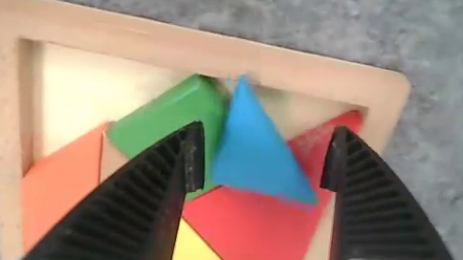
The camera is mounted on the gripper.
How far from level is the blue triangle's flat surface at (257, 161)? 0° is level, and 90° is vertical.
6 deg.

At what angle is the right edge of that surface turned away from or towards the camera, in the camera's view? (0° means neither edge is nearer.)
0 deg.

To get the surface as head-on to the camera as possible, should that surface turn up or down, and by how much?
Turn it 34 deg up.

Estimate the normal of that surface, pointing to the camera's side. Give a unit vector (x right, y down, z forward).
(-0.05, 0.51, -0.86)

